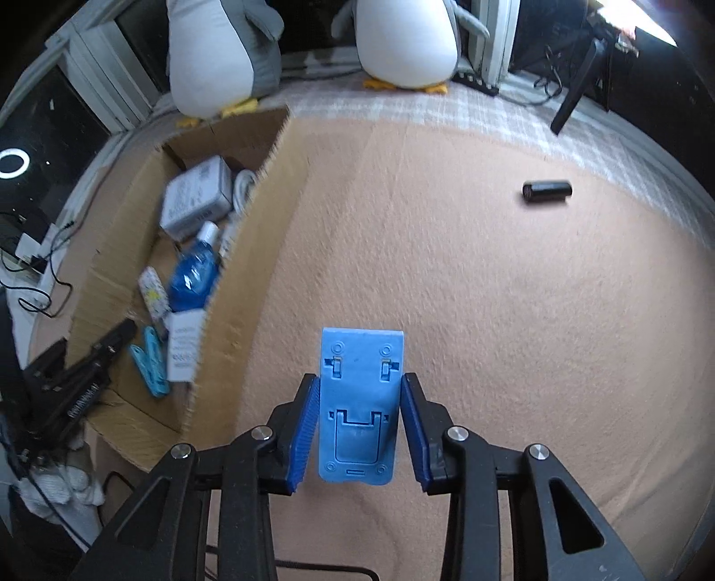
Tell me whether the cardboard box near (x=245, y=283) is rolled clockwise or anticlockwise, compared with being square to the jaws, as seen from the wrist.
Clockwise
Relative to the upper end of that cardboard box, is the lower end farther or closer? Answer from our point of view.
Closer
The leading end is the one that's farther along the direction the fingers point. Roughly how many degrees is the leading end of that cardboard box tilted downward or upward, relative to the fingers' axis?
59° upward
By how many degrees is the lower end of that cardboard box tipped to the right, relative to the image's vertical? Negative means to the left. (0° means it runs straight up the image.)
-17
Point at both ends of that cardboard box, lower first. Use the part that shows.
(x=209, y=451) and (x=310, y=125)
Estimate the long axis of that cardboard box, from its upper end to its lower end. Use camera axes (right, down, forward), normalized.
x=-0.18, y=0.92, z=-0.34
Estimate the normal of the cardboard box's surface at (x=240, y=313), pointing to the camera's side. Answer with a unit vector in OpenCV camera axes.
x=0.98, y=0.17, z=-0.05
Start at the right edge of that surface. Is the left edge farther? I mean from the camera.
No
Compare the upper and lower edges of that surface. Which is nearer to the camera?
The upper edge
